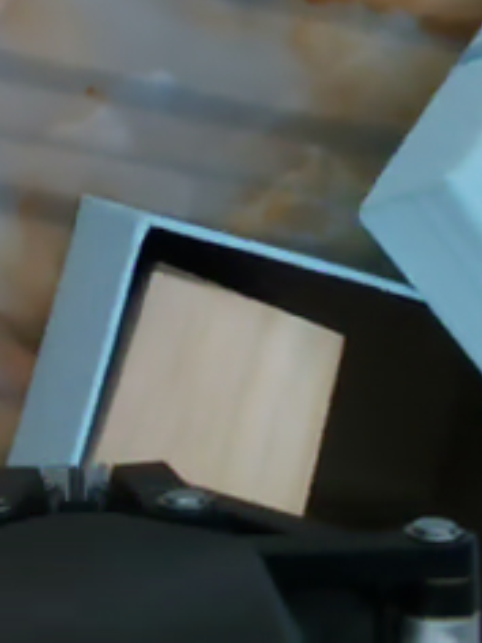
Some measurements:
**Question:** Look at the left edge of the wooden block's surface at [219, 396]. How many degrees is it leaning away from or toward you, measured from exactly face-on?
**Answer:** toward me by 23°

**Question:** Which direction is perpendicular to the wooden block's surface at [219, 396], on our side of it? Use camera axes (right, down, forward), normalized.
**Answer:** (0.41, -0.06, -0.91)

